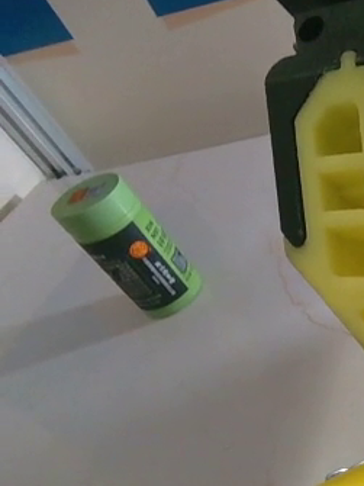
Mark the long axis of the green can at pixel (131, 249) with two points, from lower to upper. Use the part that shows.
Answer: (181, 309) and (77, 184)
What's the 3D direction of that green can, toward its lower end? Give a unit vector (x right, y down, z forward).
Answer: [0.49, 0.73, 0.47]
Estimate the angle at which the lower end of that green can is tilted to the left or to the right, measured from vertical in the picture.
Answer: 40° right
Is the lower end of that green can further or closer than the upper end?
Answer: further
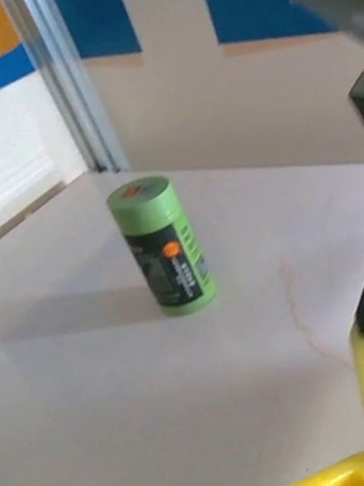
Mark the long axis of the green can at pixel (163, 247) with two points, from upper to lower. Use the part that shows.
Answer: (134, 180) and (192, 311)
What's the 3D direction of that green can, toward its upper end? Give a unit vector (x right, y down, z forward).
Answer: [-0.32, -0.83, -0.46]
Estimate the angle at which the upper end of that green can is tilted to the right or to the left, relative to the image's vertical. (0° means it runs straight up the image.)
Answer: 24° left
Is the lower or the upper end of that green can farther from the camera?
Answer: lower
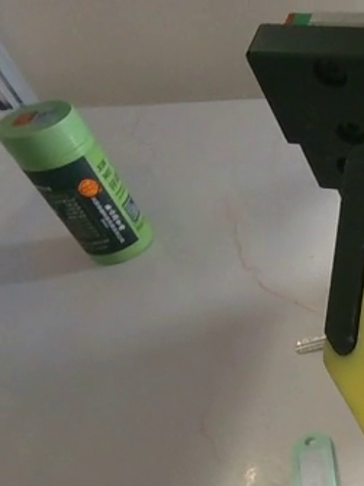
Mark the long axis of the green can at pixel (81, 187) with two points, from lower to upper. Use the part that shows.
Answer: (131, 257) and (23, 106)
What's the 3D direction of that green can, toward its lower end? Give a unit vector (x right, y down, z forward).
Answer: [0.40, 0.75, 0.52]
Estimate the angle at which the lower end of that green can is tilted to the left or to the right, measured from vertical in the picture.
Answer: 36° right
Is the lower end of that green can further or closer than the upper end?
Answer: further
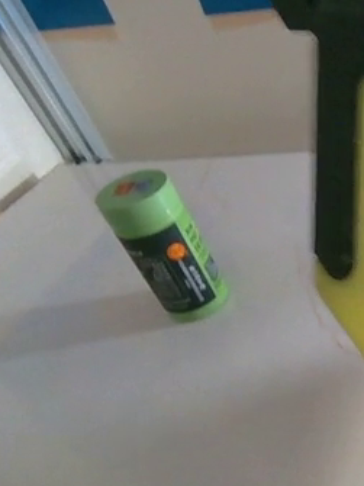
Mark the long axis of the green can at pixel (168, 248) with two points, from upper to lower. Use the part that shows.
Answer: (127, 175) and (206, 315)
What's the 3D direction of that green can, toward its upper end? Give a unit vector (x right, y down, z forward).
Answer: [-0.38, -0.80, -0.47]
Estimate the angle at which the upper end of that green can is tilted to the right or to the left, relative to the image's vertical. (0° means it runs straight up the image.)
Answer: 29° left
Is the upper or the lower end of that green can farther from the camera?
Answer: lower
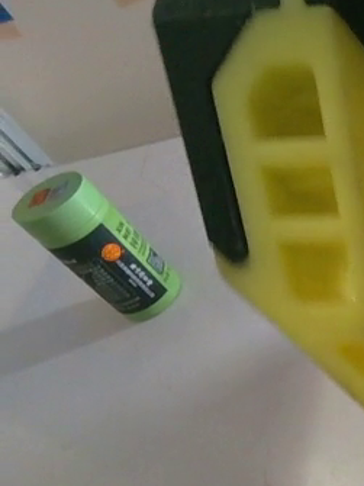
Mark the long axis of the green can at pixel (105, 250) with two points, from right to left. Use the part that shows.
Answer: (166, 308) and (36, 185)
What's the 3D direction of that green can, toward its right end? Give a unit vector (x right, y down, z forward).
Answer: [0.54, 0.68, 0.50]
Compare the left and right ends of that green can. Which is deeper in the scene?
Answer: right
